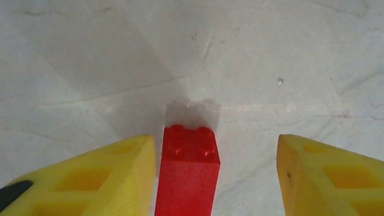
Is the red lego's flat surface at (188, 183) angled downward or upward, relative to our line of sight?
Down.
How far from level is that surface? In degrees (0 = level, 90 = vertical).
2°.
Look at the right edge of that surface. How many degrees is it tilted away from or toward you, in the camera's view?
Away by 6°.
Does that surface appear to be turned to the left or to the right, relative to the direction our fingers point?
Right.
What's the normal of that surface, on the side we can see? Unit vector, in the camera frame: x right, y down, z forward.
[0.08, 0.45, -0.89]
